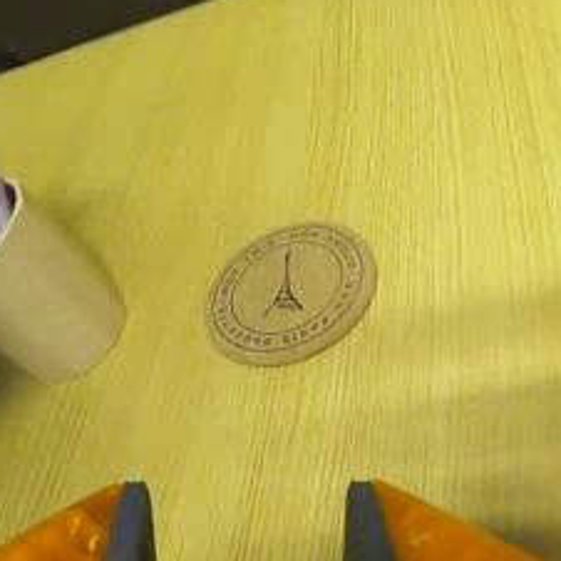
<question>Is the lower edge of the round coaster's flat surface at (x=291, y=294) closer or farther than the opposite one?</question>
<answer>closer</answer>
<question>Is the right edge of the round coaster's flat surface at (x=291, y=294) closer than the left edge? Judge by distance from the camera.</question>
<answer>yes</answer>
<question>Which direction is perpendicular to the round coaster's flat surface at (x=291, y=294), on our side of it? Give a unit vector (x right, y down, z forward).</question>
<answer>(-0.43, -0.58, -0.69)</answer>
